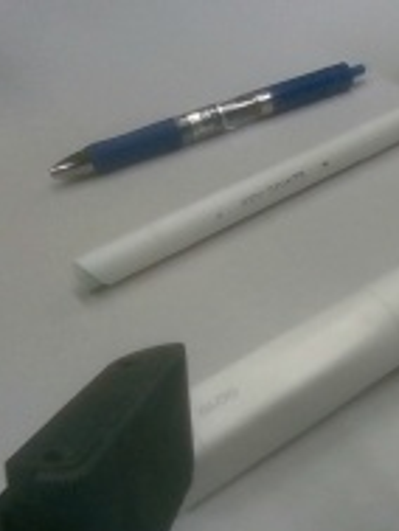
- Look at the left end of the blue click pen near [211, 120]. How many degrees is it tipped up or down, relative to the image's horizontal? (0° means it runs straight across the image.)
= Down by 19 degrees
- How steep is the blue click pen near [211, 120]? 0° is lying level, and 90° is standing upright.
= 1 degree
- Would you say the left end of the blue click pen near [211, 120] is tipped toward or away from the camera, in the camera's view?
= Toward the camera
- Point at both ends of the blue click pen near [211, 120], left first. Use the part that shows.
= [51, 174] and [364, 69]
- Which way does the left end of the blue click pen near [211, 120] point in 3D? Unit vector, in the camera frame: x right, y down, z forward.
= (-0.90, 0.40, -0.19)
